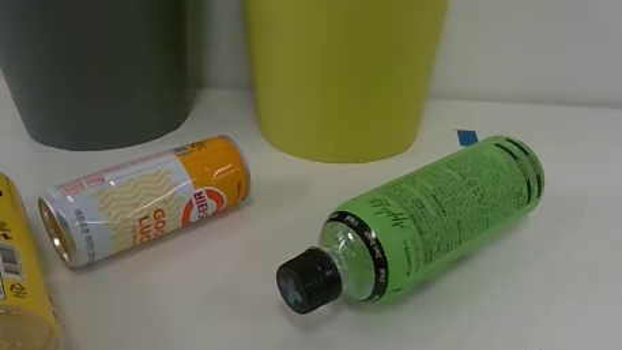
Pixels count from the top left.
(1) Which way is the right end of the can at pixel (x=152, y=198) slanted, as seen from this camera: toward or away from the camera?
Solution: away
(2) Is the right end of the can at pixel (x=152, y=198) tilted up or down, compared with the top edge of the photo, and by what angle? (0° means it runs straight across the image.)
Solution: up by 22 degrees
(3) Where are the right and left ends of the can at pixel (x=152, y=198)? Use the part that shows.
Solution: (x=245, y=161) and (x=50, y=239)
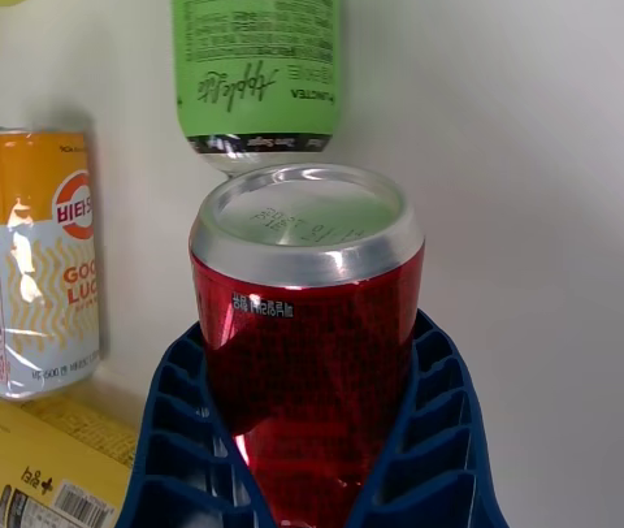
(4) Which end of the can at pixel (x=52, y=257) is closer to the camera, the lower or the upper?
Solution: upper
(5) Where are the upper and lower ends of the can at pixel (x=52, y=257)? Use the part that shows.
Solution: (x=46, y=130) and (x=60, y=391)
